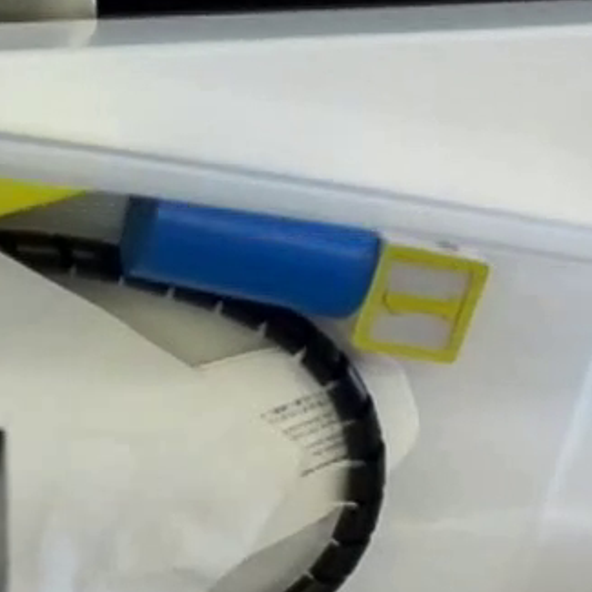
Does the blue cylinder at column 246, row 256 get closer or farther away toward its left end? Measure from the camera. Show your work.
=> Ends: left column 122, row 231; right column 373, row 282
Axis, right to left (right, down, forward): (-0.92, -0.18, -0.35)
Result: Closer.
